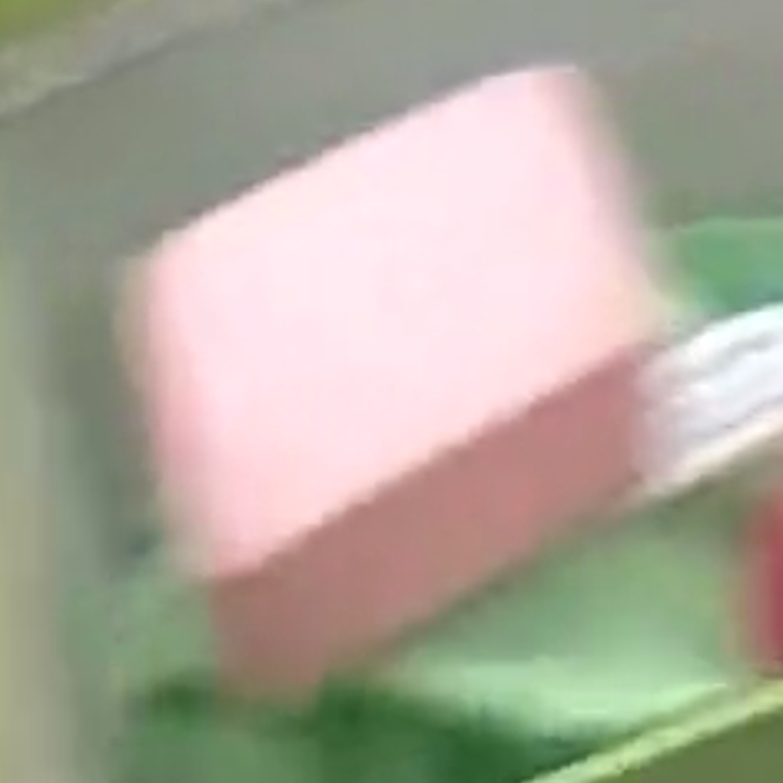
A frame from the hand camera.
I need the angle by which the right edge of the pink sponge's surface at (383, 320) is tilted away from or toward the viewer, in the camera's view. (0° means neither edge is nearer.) 7 degrees toward
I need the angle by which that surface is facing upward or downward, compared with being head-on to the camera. 49 degrees up
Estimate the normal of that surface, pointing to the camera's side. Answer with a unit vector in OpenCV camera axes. (-0.09, -0.73, -0.68)
